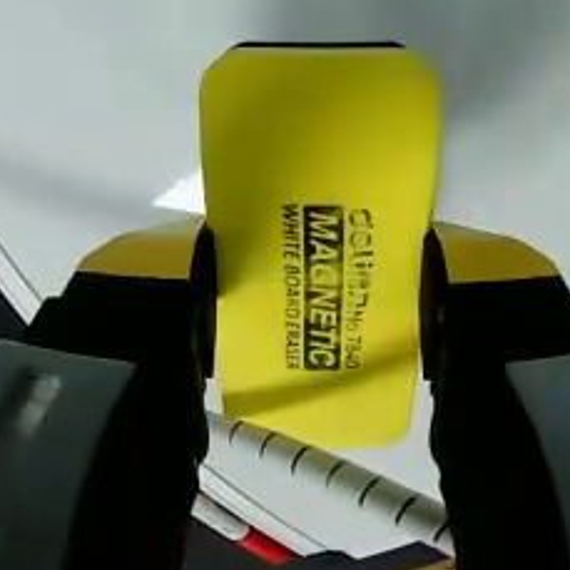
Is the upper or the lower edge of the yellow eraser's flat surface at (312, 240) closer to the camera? Upper
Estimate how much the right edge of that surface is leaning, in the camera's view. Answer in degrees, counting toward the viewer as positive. 2
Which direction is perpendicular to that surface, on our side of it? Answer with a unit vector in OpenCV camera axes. [-0.09, 0.50, -0.86]
